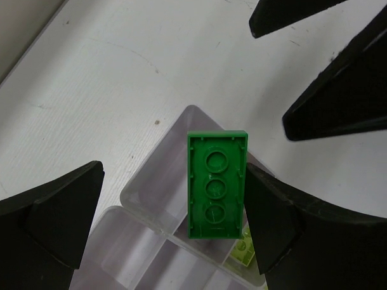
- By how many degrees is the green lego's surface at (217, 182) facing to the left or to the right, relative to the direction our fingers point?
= left by 3 deg
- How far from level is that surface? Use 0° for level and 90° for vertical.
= 25 deg
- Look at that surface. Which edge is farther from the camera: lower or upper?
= lower
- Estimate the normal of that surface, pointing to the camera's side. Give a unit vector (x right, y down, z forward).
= (0.01, 0.22, -0.98)
